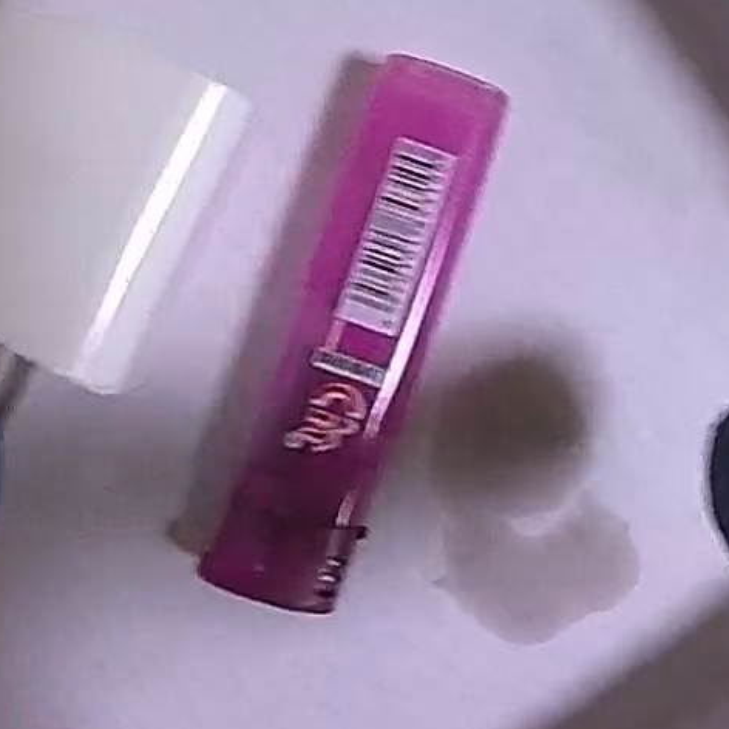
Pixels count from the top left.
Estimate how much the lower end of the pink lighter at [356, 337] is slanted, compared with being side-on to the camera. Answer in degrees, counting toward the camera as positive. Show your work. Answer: Ends: lower [260, 605]; upper [448, 66]
Axis, upper to lower (right, down, forward): (-0.33, 0.94, 0.04)
Result: -1
